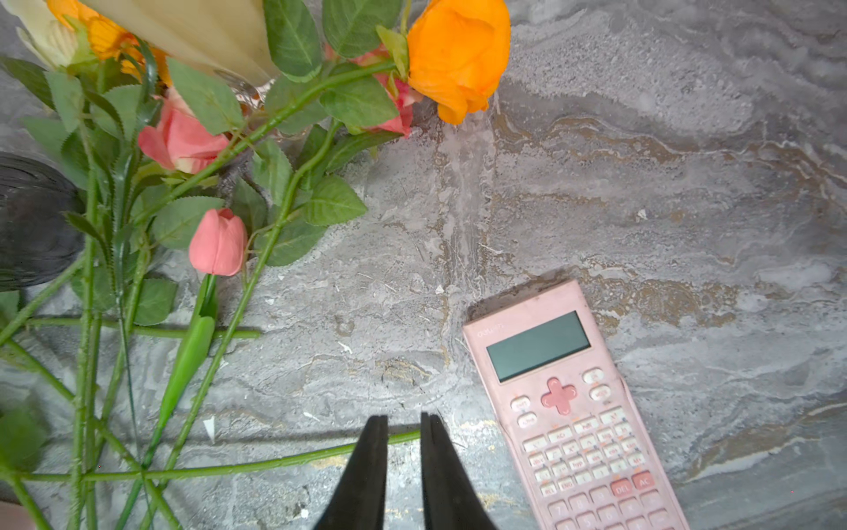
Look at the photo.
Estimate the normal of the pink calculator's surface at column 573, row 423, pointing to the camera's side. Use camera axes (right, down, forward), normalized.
(-0.09, -0.05, -0.99)
